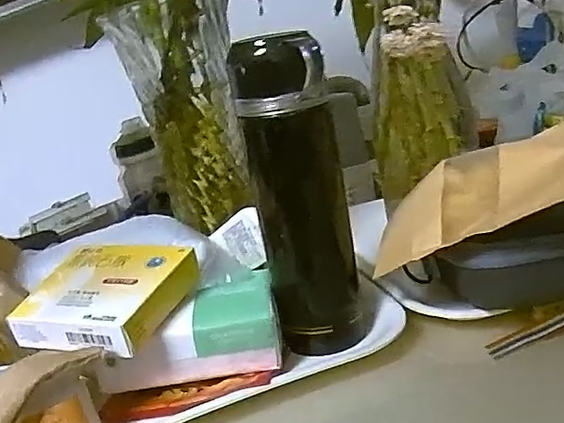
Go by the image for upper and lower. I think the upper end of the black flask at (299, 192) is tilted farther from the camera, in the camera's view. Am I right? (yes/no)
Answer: No
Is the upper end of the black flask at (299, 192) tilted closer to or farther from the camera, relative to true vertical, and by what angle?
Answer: Farther by 1°
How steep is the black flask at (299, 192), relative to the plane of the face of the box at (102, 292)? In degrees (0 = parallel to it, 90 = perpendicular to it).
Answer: 80°
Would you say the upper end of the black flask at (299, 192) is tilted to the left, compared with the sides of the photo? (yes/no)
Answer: Yes
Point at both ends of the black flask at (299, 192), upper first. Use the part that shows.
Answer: (265, 35) and (331, 353)
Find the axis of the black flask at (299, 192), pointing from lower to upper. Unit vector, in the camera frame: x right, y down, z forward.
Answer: x=-0.20, y=-0.94, z=-0.29
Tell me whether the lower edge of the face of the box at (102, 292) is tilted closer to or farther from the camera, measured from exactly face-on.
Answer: Closer
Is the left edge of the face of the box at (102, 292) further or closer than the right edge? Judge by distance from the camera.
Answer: Further
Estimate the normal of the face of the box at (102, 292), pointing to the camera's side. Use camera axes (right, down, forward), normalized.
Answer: x=-0.15, y=-0.88, z=-0.45
